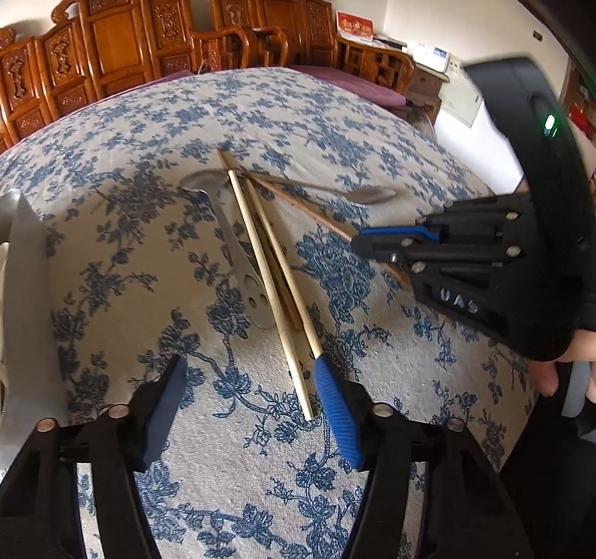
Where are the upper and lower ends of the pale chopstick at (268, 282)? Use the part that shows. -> (222, 147) and (310, 420)
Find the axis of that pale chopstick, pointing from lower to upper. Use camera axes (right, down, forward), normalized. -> (-0.32, -0.83, 0.45)
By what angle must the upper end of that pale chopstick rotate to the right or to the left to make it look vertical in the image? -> Turn it 18° to the right
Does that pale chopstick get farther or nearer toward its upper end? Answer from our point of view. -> Farther
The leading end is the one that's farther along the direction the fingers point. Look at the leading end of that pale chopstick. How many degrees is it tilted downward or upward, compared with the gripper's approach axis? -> 46° upward
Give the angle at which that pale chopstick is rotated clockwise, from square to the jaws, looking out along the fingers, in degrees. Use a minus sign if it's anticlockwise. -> -19
